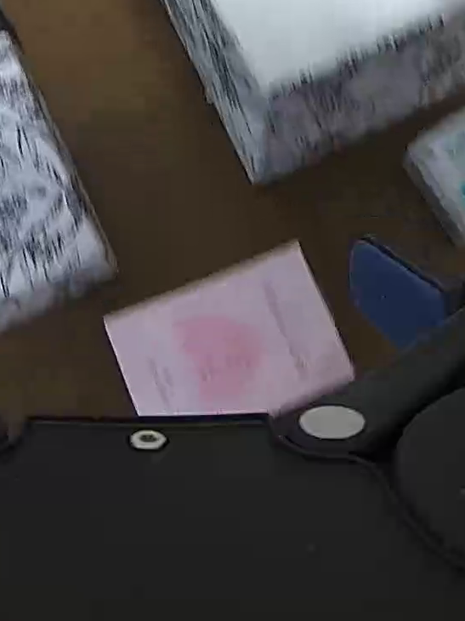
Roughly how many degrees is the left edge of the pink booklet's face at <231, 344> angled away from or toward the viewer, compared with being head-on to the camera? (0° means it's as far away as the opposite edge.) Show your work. Normal (right, down, forward): x=0.02, y=-0.05, z=-1.00
Result: 1° toward the viewer
